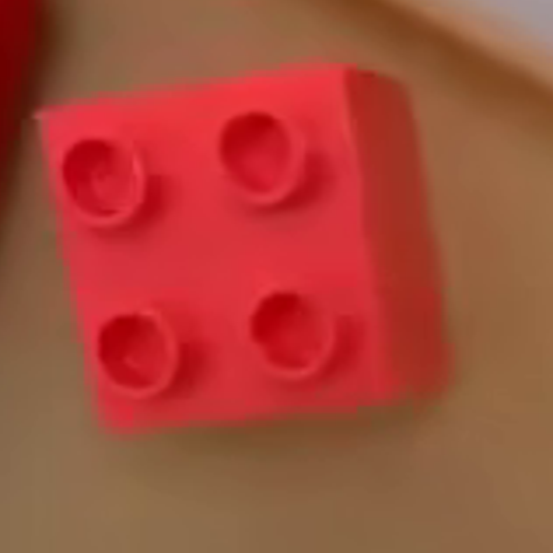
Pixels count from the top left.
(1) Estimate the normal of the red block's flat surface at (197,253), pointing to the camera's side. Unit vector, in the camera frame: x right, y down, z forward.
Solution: (-0.38, 0.04, -0.93)
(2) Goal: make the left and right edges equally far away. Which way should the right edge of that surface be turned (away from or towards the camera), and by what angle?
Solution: Turn it 25° away from the camera.
